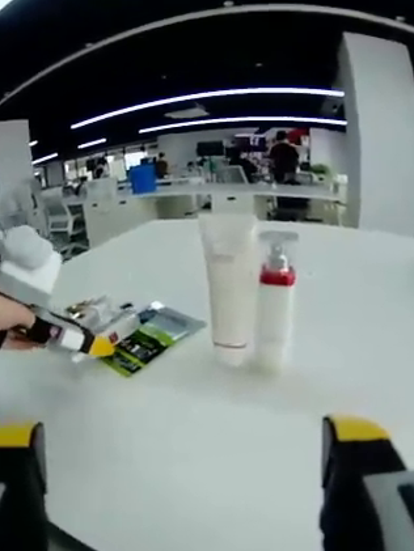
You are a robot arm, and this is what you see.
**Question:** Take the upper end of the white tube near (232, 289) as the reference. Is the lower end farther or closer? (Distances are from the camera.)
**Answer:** farther

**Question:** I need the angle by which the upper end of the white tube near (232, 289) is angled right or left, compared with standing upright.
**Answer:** left by 1 deg

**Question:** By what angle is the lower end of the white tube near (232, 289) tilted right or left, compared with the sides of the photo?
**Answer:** right by 2 deg

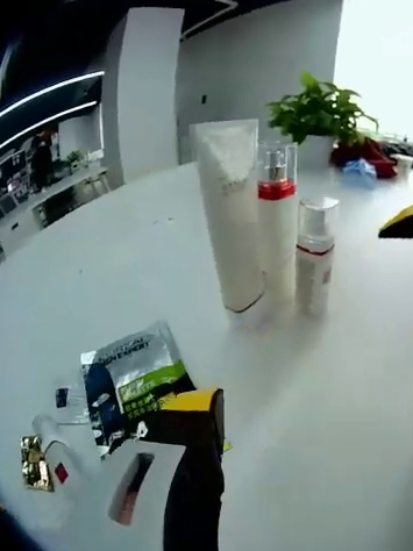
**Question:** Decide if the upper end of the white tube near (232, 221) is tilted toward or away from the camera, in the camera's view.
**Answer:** toward the camera

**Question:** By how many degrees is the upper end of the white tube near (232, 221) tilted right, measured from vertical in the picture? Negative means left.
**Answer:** -6

